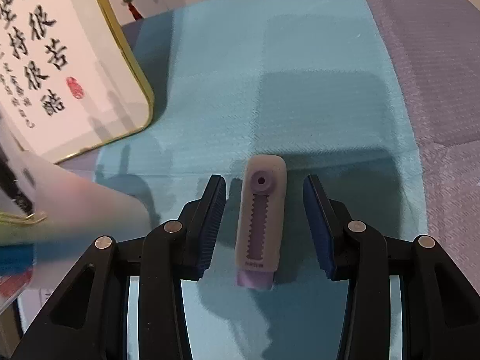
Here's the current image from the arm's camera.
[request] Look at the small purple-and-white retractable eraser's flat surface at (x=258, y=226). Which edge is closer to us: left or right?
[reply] Right.
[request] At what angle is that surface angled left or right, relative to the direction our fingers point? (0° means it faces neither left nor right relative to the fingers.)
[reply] Left by 13 degrees.
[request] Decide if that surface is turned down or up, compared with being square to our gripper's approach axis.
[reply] Up.
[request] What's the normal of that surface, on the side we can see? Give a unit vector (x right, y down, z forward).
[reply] (-0.27, -0.16, -0.95)
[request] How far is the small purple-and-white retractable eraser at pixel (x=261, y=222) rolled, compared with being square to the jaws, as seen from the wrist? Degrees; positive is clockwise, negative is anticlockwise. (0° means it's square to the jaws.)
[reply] 8
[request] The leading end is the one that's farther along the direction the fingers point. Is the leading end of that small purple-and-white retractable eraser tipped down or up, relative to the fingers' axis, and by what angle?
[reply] Up by 53 degrees.
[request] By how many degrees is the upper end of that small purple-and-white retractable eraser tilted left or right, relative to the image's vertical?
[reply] Right by 7 degrees.
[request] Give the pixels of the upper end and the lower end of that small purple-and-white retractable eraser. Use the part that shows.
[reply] (x=269, y=154) and (x=253, y=289)
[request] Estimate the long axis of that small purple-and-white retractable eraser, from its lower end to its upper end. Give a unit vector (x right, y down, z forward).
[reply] (0.14, -0.98, 0.13)
